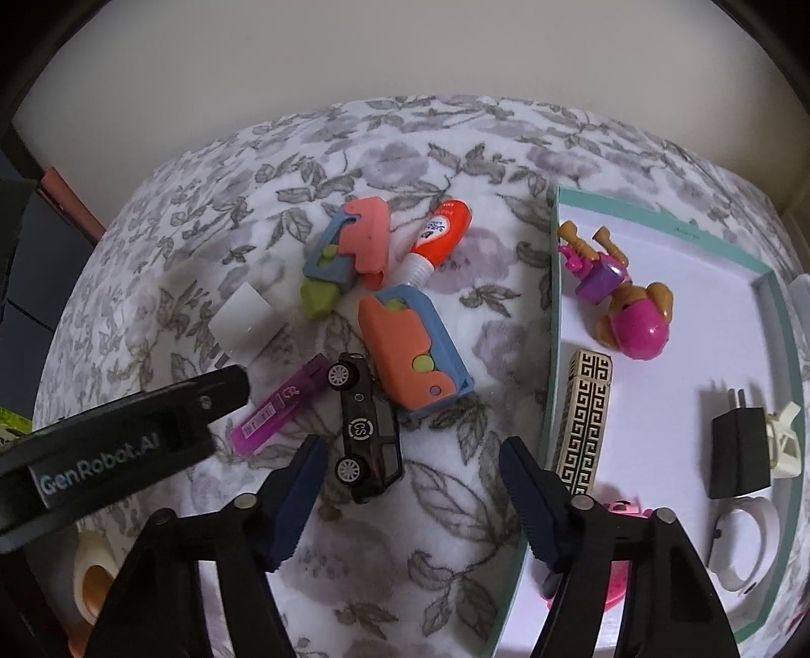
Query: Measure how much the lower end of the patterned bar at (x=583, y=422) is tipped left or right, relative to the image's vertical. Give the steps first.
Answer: Ends: lower (x=571, y=494); upper (x=589, y=350)
Result: left by 7°
